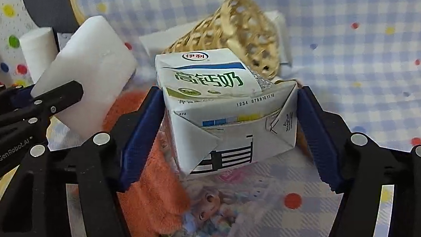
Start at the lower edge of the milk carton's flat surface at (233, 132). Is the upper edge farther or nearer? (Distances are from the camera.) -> nearer
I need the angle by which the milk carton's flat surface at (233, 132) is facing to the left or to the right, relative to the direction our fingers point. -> right by 15°
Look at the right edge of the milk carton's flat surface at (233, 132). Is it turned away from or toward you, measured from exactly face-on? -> away
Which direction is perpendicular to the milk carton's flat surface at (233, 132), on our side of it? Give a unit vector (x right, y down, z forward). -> [0.19, 0.50, -0.85]
